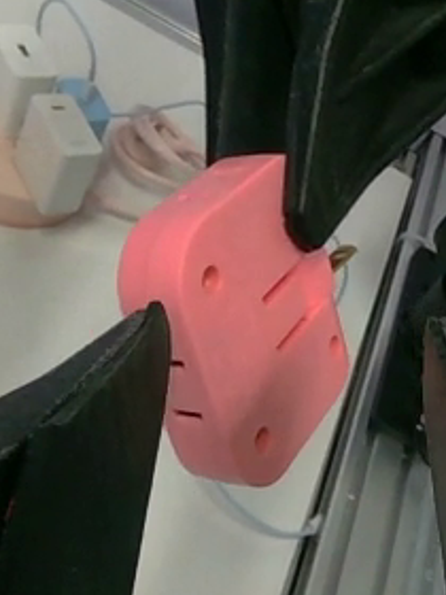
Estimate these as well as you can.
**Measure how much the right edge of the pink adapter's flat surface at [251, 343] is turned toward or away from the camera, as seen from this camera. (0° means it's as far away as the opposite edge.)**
Away from the camera by 54°.

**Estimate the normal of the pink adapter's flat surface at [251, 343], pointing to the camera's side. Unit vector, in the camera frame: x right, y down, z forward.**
x=0.79, y=0.05, z=-0.62

